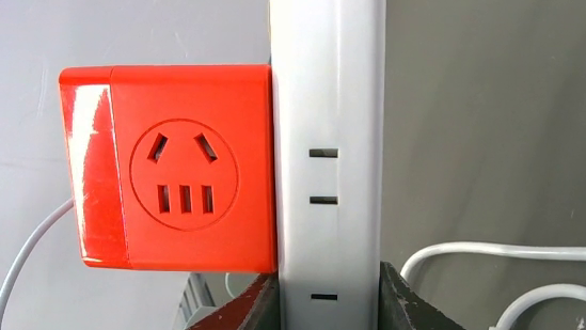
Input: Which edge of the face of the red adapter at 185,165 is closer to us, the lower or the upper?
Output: upper
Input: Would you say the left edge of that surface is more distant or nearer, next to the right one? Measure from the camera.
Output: more distant
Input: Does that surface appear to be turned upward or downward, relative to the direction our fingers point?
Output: up
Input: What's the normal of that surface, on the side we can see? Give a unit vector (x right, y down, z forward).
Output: x=-0.12, y=0.15, z=-0.98
